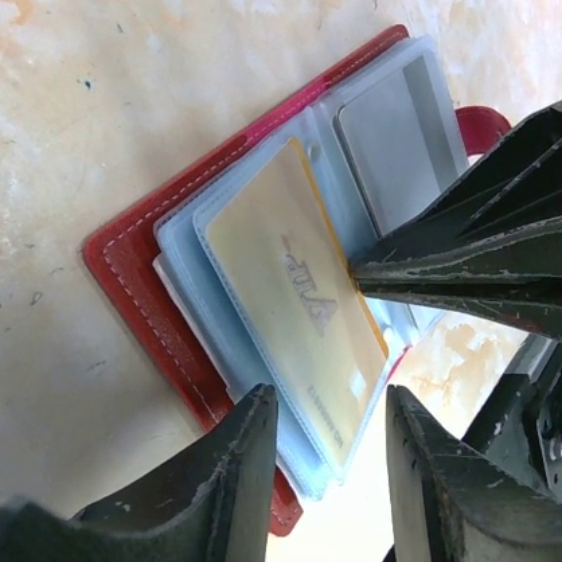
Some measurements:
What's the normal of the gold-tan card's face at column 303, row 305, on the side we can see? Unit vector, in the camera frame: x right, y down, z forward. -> (0.77, -0.06, -0.63)
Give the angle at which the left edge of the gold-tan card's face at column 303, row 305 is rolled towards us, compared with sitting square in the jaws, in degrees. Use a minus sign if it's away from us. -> 55
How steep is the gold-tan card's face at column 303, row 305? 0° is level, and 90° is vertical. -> 5°
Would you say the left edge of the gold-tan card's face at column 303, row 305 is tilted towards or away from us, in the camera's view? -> towards
